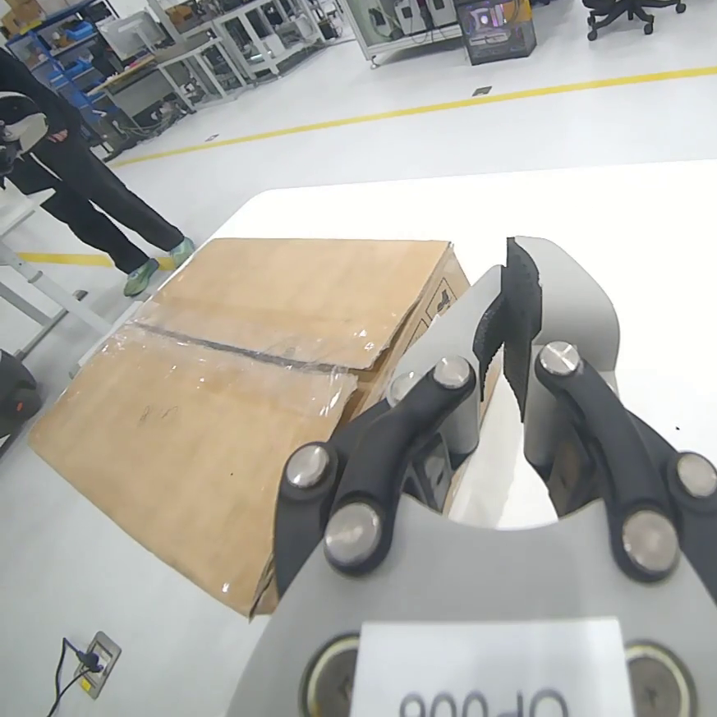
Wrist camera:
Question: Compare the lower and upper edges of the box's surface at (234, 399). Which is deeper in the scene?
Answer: The upper edge

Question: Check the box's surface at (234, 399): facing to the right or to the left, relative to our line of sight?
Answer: To the left

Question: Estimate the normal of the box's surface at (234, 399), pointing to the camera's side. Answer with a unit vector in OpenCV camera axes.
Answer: x=-0.49, y=-0.52, z=-0.69

